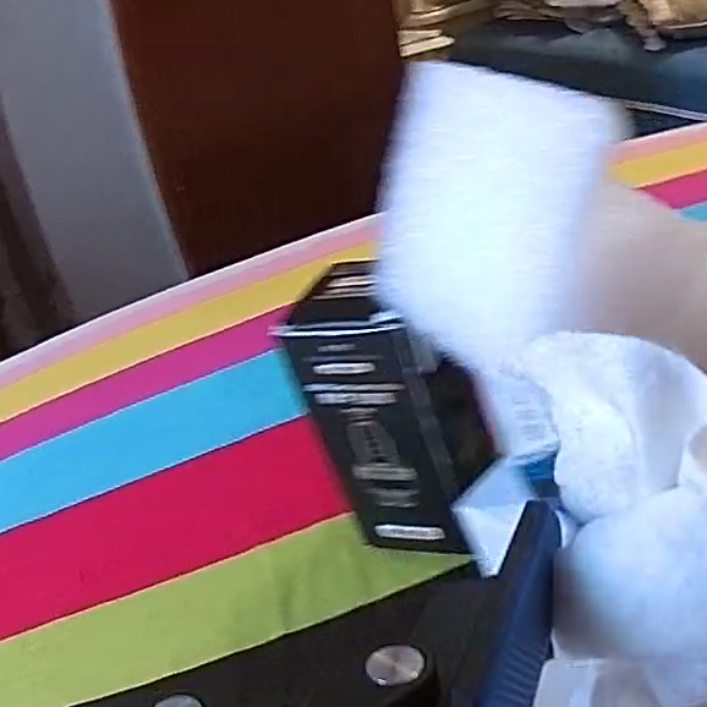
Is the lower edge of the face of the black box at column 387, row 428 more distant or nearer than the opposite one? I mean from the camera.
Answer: More distant.
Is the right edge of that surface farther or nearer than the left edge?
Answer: Nearer.
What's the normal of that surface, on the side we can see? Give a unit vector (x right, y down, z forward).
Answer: (-0.35, 0.57, -0.74)
